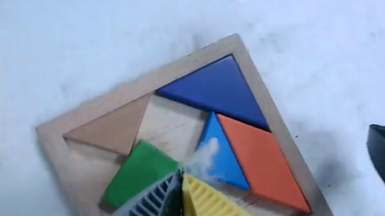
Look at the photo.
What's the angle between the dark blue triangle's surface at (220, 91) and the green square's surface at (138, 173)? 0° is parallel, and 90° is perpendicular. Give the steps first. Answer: Normal (right, down, forward): x=0.11, y=-0.23, z=-0.97
Other normal: x=0.10, y=-0.23, z=-0.97
Result: 1°
